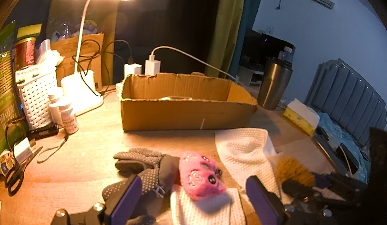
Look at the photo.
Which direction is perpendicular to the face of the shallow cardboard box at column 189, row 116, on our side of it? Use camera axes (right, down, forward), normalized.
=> (0.22, 0.66, -0.72)
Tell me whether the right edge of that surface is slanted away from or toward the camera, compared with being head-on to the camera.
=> Away from the camera
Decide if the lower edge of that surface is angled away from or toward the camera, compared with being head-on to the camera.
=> Away from the camera
